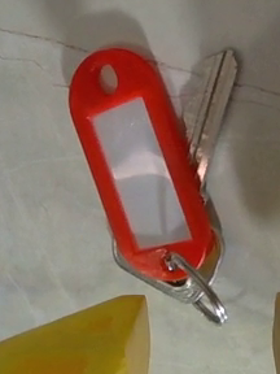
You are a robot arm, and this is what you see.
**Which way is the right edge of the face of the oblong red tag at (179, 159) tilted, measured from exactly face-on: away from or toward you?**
toward

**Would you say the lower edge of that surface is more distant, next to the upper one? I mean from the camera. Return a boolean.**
true

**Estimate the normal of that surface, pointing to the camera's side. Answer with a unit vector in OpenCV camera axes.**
[-0.45, 0.29, -0.84]

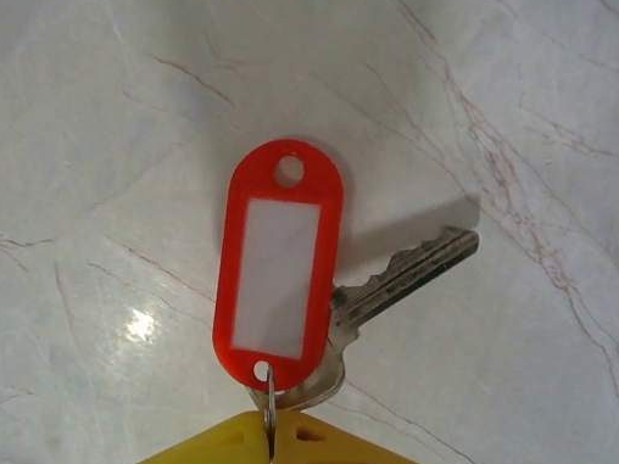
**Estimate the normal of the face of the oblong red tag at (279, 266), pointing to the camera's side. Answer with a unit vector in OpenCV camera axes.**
[-0.09, 0.01, -1.00]

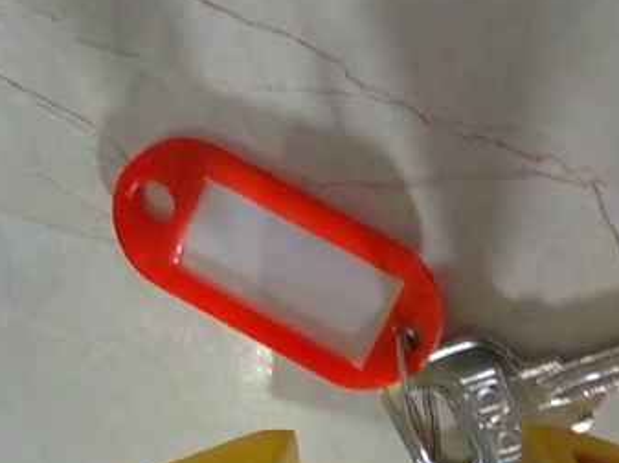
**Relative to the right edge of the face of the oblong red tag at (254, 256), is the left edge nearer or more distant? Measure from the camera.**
more distant

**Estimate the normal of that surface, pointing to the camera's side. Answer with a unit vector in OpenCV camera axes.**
[-0.25, 0.32, -0.92]

